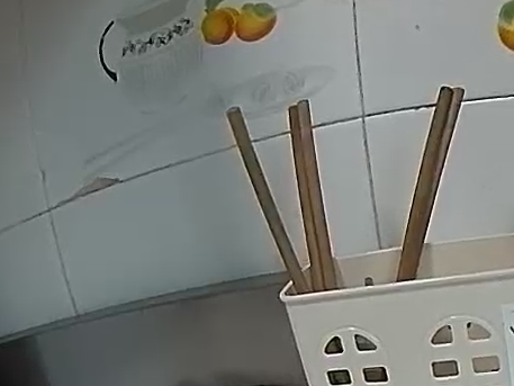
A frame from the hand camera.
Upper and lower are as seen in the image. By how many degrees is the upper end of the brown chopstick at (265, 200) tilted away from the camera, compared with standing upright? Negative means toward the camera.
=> -26
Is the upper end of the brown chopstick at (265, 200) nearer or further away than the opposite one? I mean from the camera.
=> Nearer
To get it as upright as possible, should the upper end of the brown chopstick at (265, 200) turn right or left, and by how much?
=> Turn it right by 10°
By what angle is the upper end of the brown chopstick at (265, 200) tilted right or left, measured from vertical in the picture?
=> Left by 22°
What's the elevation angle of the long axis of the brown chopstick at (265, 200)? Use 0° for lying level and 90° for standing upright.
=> 62°
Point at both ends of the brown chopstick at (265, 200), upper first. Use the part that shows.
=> (231, 107) and (304, 292)
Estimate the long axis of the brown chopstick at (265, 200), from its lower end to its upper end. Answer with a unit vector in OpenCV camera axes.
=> (-0.35, -0.77, -0.54)
